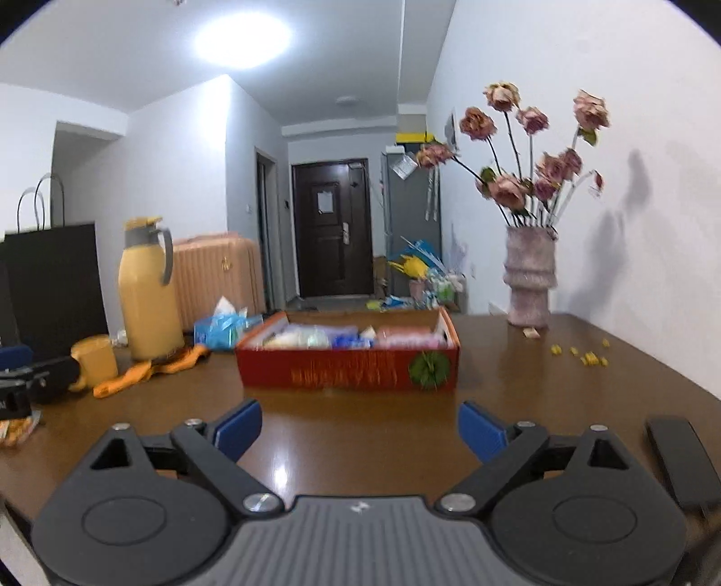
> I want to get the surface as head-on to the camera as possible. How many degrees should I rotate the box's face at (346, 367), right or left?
Turn it right by 11°.
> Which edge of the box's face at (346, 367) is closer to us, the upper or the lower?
The upper edge.
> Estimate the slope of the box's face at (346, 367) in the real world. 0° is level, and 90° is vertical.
86°.
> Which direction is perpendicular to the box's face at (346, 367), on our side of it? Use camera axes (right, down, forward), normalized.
x=-0.14, y=0.26, z=-0.96
